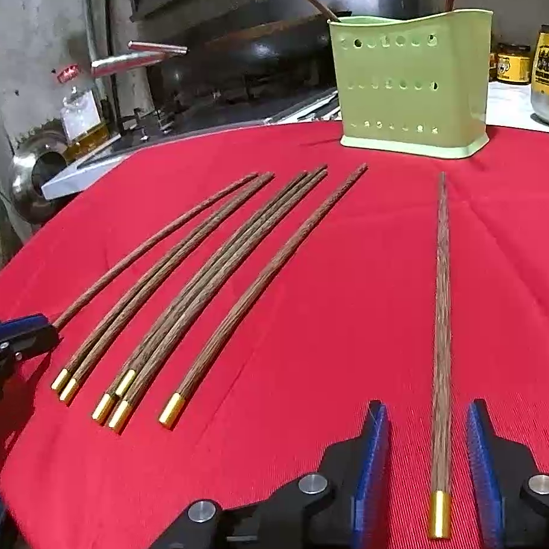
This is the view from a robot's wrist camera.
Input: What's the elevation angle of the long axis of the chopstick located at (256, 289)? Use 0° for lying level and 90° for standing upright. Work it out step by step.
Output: Ends: lower (163, 426); upper (366, 164)
Axis, upper to lower (right, down, forward): (-0.50, 0.62, -0.60)
Up: (-0.29, -0.77, -0.57)
Result: 0°
